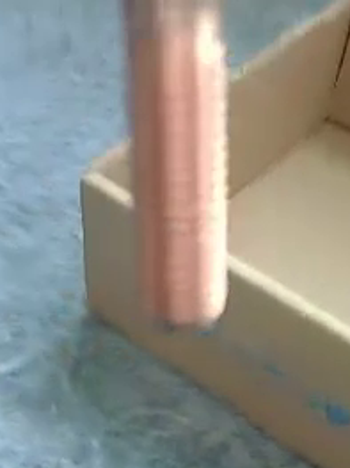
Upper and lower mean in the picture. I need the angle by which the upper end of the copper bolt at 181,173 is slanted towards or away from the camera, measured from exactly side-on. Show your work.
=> Ends: upper 175,0; lower 186,326
Axis, lower to upper (right, down, forward): [-0.03, -0.97, -0.26]
Result: Towards by 11°.
